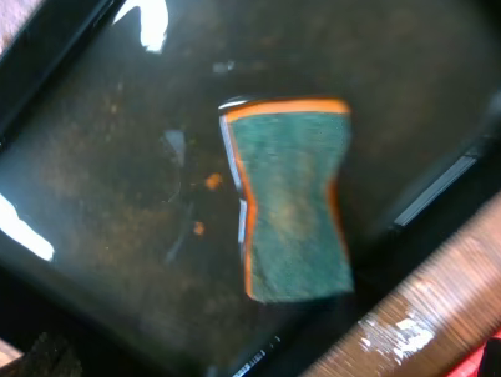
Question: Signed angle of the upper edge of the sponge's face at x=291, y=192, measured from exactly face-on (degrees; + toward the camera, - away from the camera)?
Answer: 15

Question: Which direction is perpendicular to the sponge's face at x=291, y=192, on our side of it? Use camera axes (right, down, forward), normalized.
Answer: [-0.06, 0.25, -0.97]

